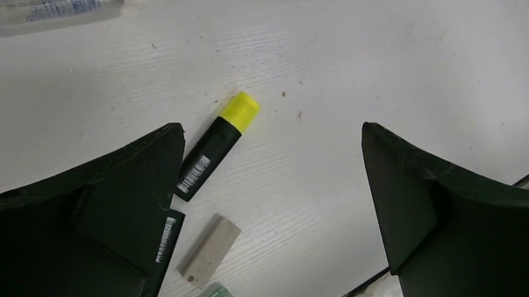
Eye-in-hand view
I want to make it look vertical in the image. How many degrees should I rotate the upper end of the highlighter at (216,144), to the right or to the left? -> Turn it to the left by 37°
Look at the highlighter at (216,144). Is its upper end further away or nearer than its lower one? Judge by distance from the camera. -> Further away
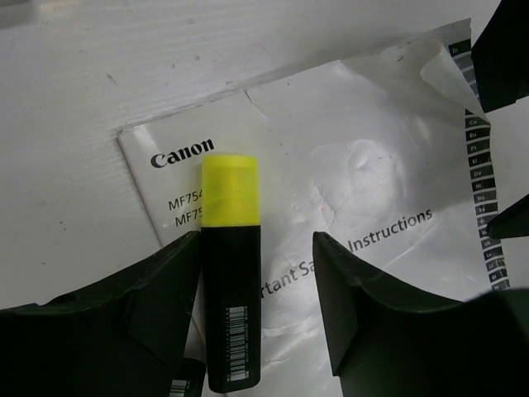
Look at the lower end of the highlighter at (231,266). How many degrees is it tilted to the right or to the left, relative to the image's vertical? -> To the right by 2°
